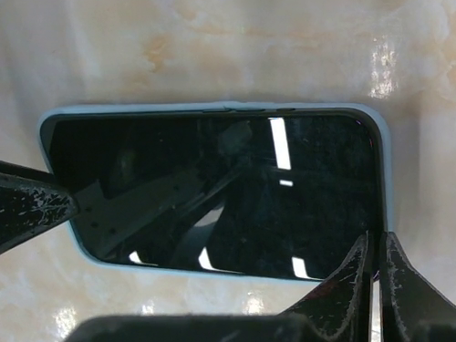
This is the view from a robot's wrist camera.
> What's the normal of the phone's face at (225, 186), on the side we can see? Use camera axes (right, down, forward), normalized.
(-0.49, 0.32, -0.81)
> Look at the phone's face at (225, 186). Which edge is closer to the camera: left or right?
right
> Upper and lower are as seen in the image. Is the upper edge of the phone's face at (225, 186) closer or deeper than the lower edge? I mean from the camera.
closer
